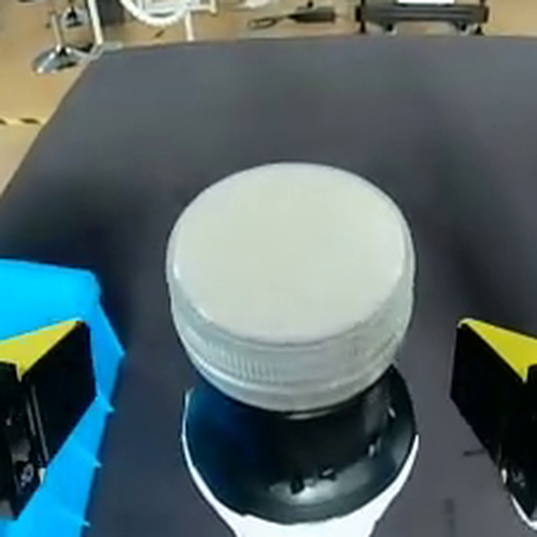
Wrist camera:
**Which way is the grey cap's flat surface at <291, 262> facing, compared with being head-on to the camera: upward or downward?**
up

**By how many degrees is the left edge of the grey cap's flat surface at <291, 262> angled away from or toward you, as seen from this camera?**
4 degrees away

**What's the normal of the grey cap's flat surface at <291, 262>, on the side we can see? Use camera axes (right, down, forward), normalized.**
[-0.10, -0.55, -0.83]

